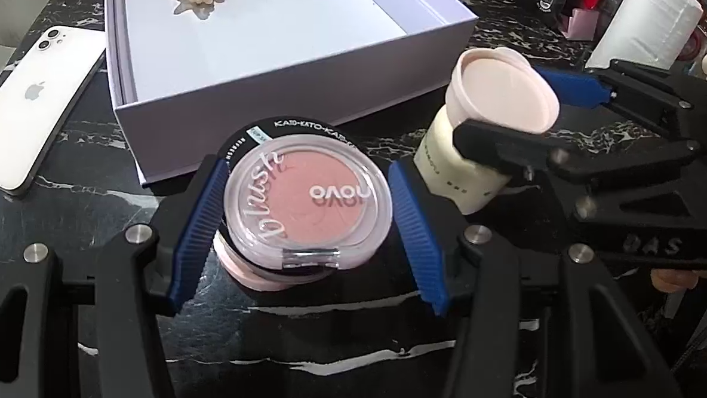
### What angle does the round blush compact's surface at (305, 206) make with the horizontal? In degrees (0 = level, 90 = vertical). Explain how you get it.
Normal (right, down, forward): (0.24, -0.43, -0.87)
Up: (0.19, -0.44, -0.88)
Result: 2 deg

